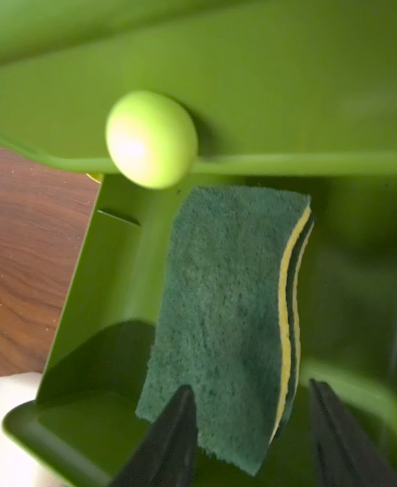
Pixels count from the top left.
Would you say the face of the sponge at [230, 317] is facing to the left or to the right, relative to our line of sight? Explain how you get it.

Normal (right, down, forward): x=-0.48, y=-0.25, z=-0.84
Result: To the left.

